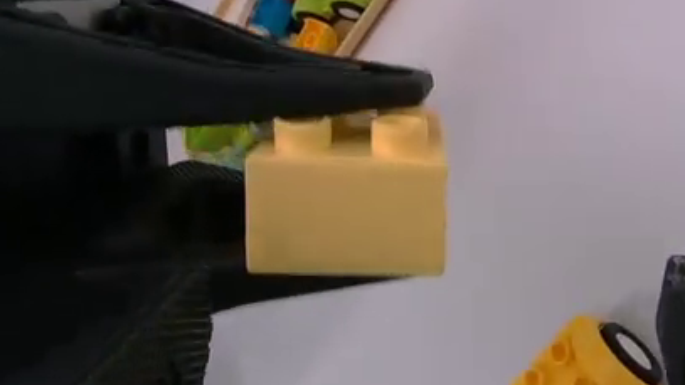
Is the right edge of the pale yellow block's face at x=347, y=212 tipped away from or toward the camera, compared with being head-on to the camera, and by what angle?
6° toward the camera
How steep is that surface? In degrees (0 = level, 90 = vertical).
57°
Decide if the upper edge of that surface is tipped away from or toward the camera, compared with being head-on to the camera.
toward the camera
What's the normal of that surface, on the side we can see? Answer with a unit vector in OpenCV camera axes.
x=-0.11, y=0.31, z=-0.95
